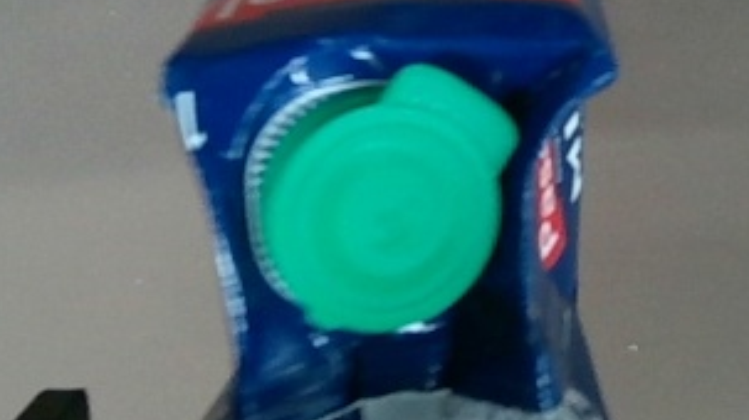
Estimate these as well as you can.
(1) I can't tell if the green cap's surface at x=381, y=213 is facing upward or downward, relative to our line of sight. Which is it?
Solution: down
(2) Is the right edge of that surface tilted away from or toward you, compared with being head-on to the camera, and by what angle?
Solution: 2 deg away
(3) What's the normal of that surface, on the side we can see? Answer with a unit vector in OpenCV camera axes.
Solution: (0.03, 0.27, -0.96)
